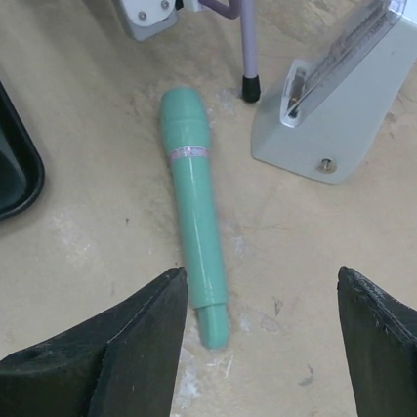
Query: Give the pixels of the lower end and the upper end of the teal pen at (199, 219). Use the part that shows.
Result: (217, 348) and (180, 87)
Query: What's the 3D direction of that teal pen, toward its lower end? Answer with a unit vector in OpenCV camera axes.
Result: (0.14, 0.97, -0.22)
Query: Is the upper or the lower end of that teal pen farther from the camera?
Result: The upper end
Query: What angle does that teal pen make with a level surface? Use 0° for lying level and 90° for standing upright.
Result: 4 degrees
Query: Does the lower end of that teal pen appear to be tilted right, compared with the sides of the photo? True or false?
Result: True
